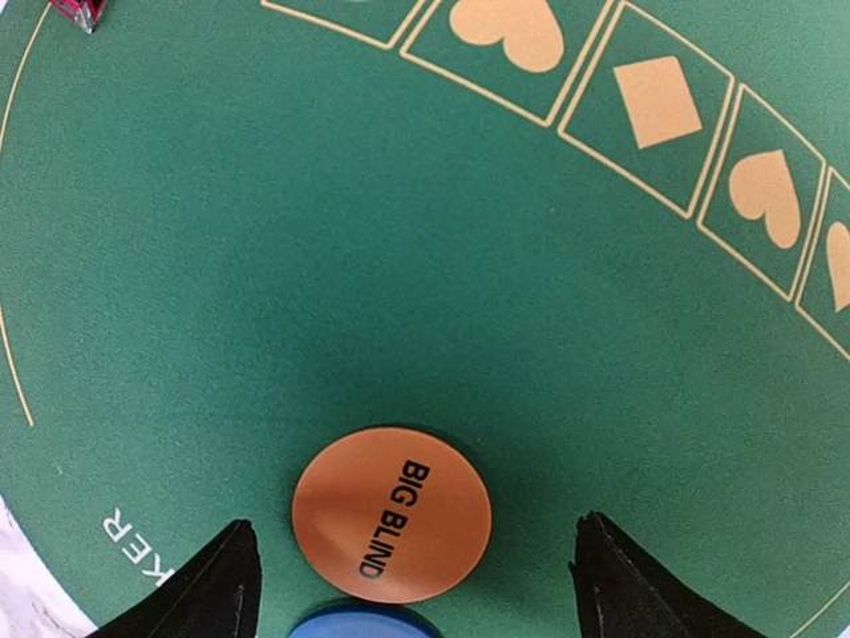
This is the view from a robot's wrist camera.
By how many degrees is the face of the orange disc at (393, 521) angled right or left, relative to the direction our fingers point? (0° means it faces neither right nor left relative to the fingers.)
Left by 1 degree.
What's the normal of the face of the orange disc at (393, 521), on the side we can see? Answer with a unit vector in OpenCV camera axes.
[0.01, 0.01, -1.00]
